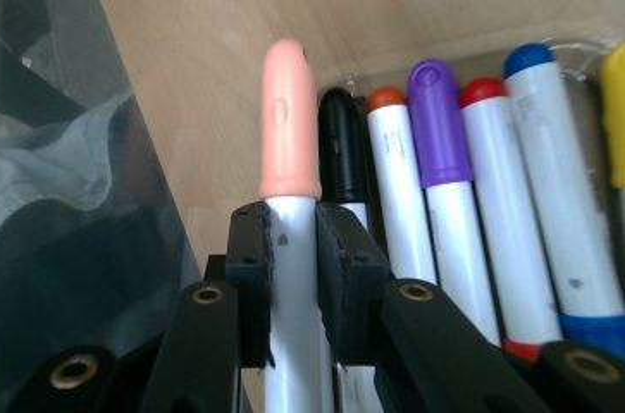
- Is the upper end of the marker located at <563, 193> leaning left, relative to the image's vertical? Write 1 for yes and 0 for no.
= 1
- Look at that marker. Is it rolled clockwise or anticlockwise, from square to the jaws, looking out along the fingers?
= Anticlockwise.
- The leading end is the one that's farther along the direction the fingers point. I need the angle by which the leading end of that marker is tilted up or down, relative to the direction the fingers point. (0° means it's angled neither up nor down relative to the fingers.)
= 64° up.
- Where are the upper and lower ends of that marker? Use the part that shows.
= <523, 45> and <608, 356>
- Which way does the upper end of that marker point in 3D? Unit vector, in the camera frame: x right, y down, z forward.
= (-0.17, -0.98, 0.11)
